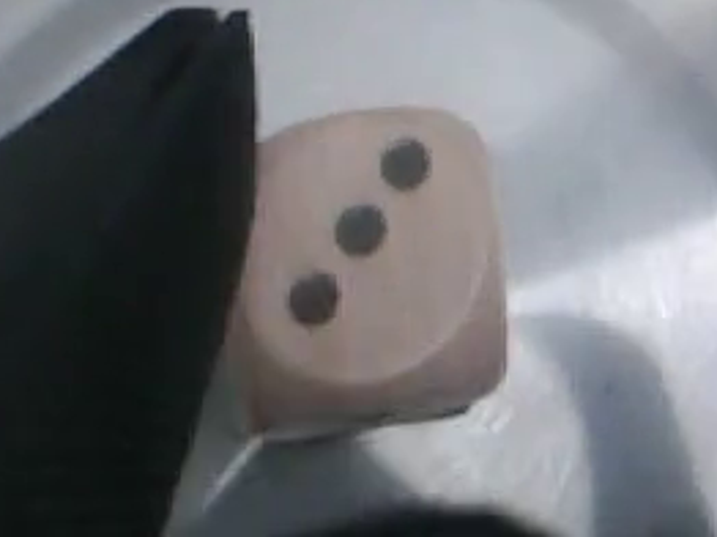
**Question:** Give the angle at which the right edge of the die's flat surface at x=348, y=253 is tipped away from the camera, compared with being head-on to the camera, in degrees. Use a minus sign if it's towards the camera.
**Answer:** 3

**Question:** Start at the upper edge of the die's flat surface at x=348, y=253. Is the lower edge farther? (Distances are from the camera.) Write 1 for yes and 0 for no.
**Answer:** 0

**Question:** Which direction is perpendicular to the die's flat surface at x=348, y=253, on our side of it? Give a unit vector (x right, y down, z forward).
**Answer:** [0.05, -0.16, -0.99]

